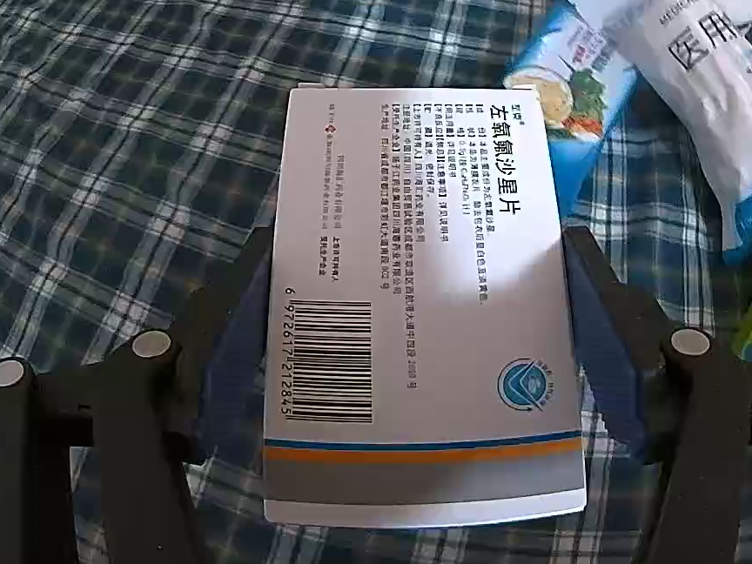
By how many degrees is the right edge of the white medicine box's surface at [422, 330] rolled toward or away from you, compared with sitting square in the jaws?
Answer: away by 3°
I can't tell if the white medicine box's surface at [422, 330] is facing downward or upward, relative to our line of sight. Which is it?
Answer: up
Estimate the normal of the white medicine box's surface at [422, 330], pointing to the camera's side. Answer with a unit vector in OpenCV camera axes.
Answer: [-0.01, -0.24, -0.97]
